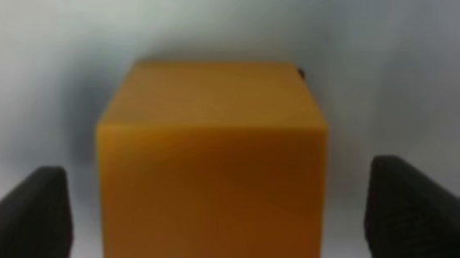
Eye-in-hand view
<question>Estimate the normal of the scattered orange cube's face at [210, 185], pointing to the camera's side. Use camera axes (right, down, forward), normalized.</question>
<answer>(0.10, 0.37, -0.92)</answer>
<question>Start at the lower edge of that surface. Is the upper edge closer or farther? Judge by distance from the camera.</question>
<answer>closer</answer>
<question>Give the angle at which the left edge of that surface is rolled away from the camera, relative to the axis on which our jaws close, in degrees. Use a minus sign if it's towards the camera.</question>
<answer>-1</answer>
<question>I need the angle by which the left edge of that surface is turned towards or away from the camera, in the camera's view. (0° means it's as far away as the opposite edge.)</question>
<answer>towards the camera by 4 degrees</answer>
